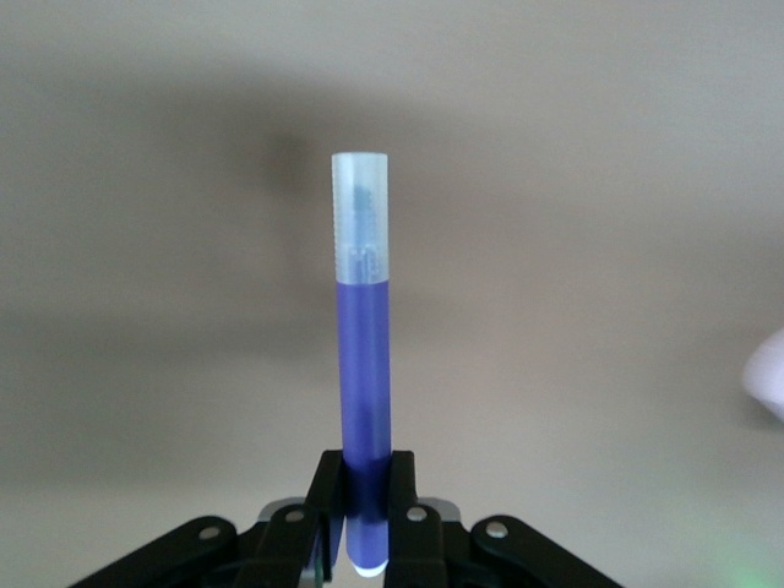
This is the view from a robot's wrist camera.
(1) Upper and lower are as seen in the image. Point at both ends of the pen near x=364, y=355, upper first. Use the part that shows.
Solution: x=358, y=153 and x=370, y=576
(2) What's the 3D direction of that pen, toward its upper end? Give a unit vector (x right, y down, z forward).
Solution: x=-0.02, y=-0.98, z=-0.18
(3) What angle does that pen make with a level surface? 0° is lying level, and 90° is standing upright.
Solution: 20°
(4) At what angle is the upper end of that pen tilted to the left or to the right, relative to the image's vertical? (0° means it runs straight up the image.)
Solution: 2° to the left
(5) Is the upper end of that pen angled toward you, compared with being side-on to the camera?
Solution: yes
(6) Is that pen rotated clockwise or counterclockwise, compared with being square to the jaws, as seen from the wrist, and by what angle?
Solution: 0°
